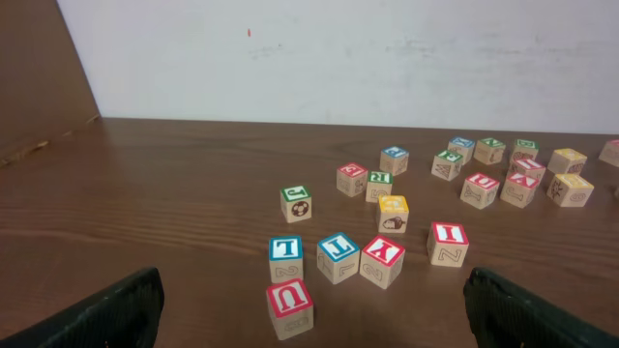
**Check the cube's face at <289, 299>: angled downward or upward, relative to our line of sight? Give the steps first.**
Normal (right, down, forward): [-0.01, -0.84, -0.54]
Result: upward

